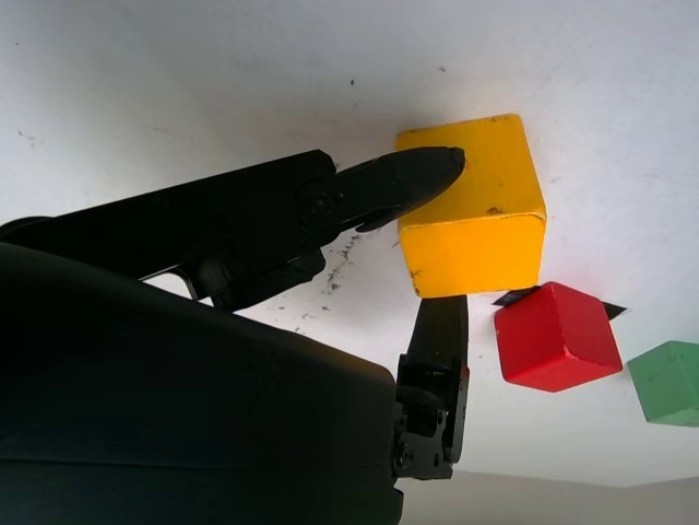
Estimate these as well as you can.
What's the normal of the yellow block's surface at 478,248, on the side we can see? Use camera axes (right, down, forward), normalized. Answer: x=-0.03, y=0.79, z=-0.61
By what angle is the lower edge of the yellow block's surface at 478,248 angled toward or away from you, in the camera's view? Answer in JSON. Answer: {"direction": "away", "degrees": 51}
